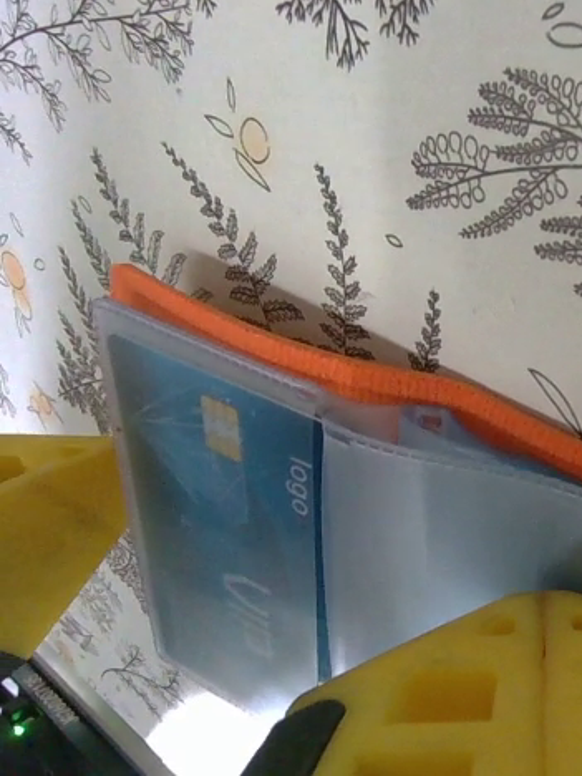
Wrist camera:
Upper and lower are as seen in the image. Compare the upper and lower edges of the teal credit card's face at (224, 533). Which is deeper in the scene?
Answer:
Lower
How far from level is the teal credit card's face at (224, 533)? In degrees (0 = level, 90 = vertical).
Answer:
7 degrees
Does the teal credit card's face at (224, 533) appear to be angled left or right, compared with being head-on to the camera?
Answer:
Left
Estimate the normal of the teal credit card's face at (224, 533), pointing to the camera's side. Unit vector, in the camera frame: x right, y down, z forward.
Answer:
[-0.71, 0.36, -0.60]
